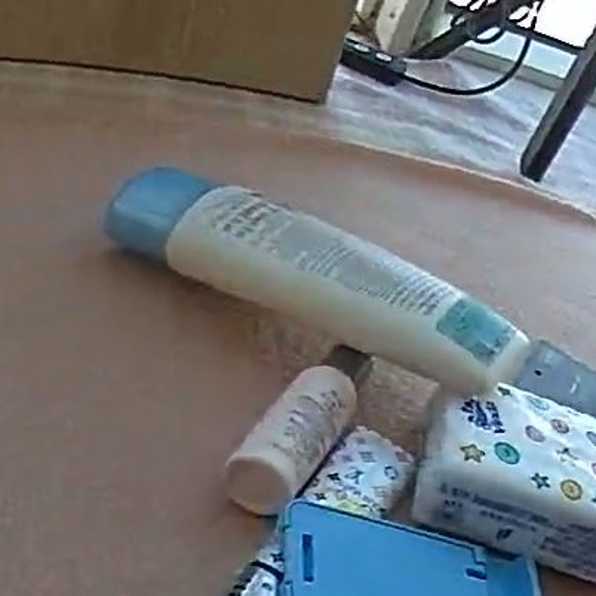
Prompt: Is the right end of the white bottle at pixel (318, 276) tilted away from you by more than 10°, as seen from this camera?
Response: No

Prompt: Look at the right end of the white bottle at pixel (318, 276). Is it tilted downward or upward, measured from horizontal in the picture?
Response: Down

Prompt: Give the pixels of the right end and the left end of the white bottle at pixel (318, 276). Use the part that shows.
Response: (516, 374) and (115, 192)

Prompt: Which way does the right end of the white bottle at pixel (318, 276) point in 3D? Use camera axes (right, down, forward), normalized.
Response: [0.84, 0.41, -0.37]

